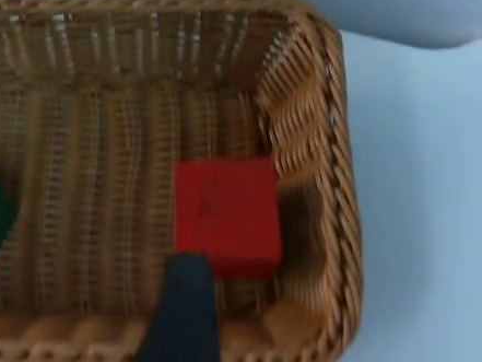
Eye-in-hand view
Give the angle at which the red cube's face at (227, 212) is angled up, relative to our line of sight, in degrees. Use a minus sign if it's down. 15
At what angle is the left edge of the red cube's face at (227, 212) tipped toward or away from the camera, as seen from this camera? 2° toward
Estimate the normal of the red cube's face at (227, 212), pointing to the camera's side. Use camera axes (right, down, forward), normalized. (0.05, -0.31, -0.95)
